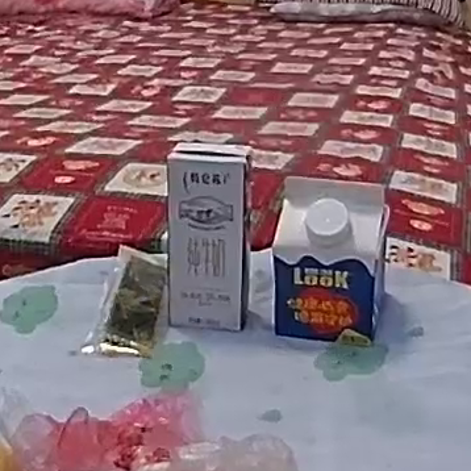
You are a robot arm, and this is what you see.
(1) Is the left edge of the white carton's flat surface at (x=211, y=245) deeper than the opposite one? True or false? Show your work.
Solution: Normal (right, down, forward): x=-0.15, y=0.36, z=-0.92
Result: True
